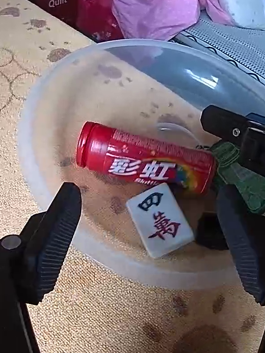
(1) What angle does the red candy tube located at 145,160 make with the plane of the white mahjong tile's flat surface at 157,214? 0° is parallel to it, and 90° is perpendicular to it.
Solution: 15°
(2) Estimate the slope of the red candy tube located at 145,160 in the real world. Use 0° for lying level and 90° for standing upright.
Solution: 0°
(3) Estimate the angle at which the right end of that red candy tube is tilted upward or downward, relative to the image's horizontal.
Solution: 12° downward
